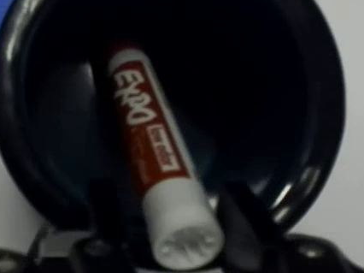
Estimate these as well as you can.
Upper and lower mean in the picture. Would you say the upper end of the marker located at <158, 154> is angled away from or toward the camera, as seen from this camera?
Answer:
Away.
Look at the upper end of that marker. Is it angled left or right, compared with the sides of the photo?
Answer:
Left.
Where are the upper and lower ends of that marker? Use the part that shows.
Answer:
<120, 42> and <197, 267>
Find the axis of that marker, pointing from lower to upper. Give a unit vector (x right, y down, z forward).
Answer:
[-0.24, -0.62, 0.74]
